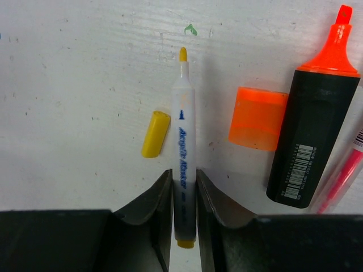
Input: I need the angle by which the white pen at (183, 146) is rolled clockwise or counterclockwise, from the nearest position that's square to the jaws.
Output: 1 deg counterclockwise
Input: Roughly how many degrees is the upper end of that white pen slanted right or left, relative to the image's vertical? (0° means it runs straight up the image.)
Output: 1 deg left
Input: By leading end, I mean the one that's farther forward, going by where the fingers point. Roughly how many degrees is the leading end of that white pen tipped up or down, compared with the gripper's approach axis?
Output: 50 deg up
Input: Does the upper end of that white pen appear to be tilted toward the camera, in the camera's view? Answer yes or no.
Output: Yes
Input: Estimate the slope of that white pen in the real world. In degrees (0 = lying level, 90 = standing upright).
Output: 6 deg
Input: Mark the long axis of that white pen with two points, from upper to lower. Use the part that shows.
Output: (181, 47) and (185, 248)
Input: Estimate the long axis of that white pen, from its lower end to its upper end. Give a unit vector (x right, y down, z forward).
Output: x=-0.02, y=-0.99, z=-0.16
